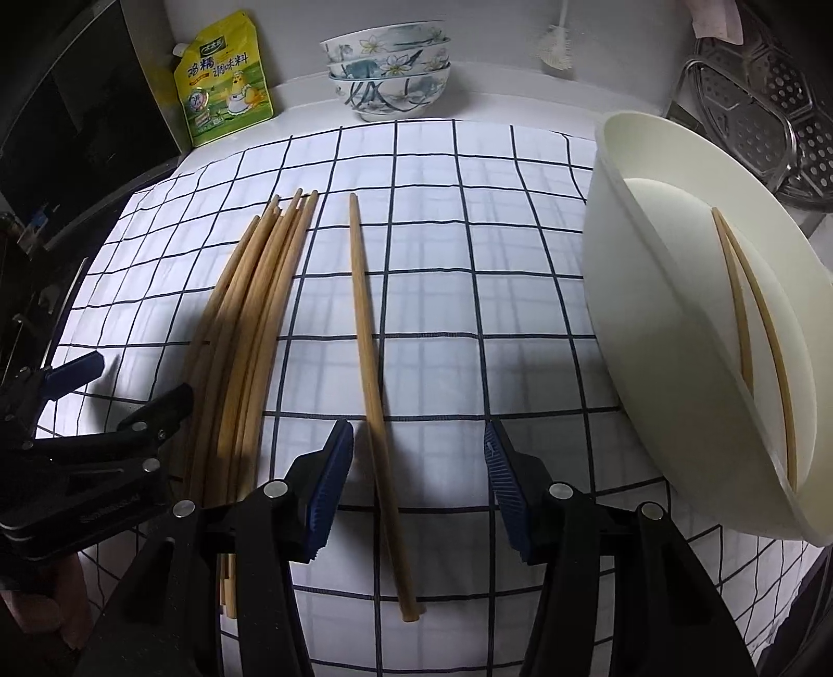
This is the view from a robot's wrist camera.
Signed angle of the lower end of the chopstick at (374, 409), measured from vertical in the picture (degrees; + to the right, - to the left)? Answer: 8
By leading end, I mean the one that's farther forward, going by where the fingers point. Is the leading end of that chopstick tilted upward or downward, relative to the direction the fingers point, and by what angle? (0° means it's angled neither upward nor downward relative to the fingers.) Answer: Up by 50 deg.
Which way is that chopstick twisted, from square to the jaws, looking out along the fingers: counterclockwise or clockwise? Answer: CCW.
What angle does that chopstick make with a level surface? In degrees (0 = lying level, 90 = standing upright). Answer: 0 deg.
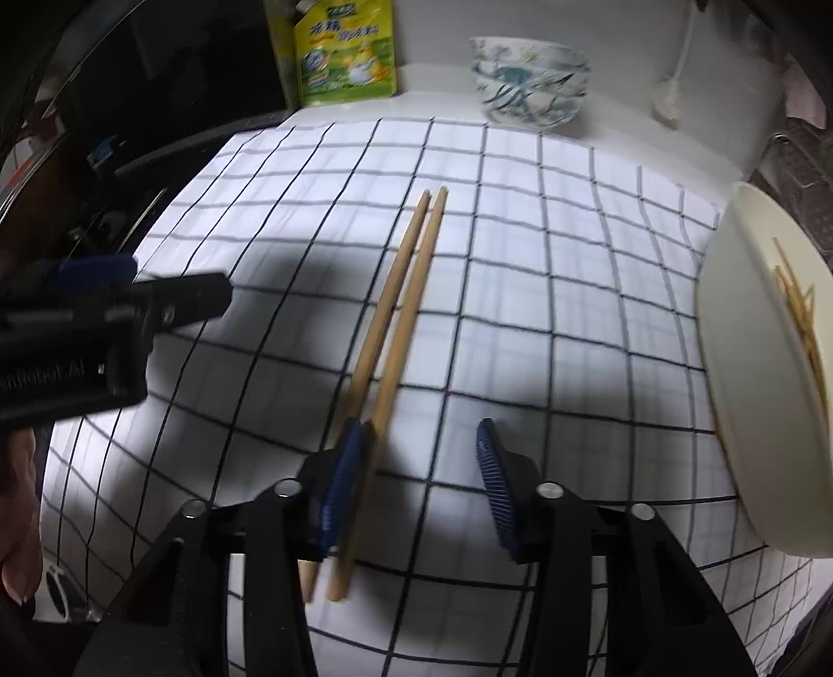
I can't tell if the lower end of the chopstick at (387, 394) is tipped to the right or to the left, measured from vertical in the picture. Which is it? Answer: Left.
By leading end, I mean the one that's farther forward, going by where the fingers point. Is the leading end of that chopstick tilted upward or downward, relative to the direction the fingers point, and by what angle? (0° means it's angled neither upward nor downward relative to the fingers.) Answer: Up by 50 deg.
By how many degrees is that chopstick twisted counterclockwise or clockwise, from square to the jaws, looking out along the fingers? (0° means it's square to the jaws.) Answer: CW by 16 deg.
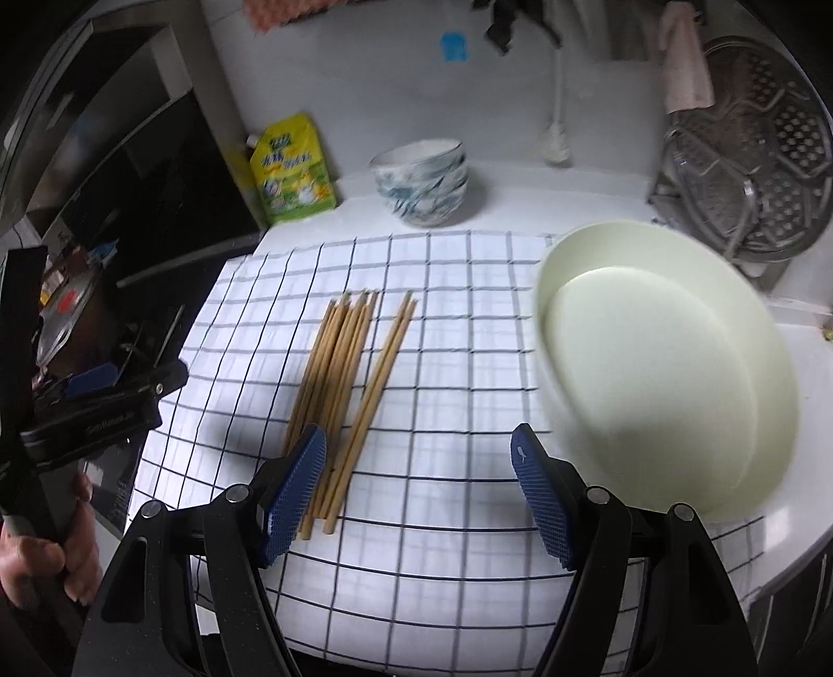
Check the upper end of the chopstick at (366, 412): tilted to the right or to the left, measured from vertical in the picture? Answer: Right.
